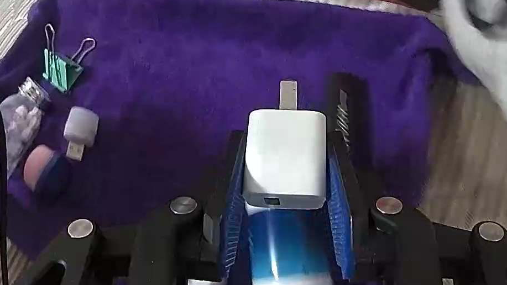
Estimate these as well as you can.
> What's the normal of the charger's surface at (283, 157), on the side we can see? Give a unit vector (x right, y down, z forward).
x=-0.12, y=-0.28, z=-0.95
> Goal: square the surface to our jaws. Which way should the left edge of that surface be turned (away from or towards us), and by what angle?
turn it 2° towards us
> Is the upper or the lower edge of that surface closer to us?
the lower edge
